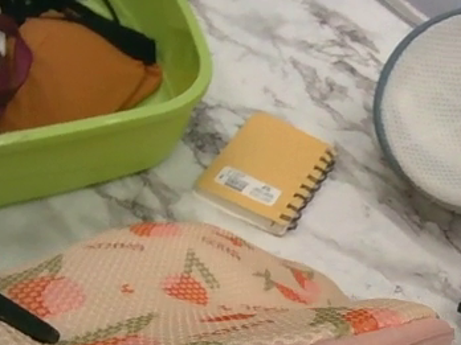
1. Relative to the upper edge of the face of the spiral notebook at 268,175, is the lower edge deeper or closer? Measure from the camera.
closer
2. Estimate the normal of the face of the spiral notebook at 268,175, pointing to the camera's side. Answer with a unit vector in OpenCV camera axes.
(0.04, -0.70, -0.72)
